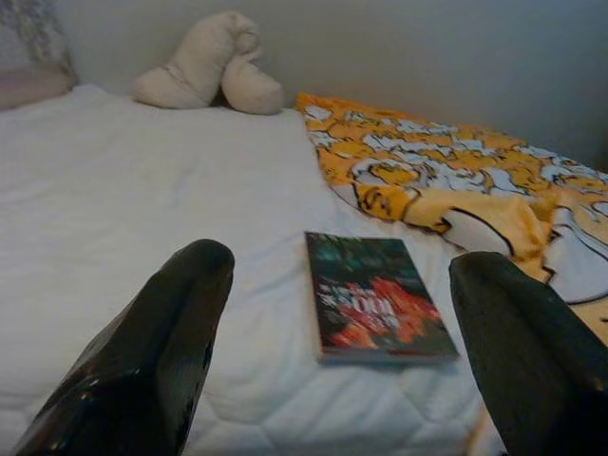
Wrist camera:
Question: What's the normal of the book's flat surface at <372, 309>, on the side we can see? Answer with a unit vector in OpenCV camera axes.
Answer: x=0.16, y=-0.85, z=-0.50

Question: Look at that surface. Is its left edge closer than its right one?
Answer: yep

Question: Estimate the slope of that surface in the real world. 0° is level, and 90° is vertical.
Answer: 4°

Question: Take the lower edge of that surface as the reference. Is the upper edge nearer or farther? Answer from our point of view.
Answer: farther

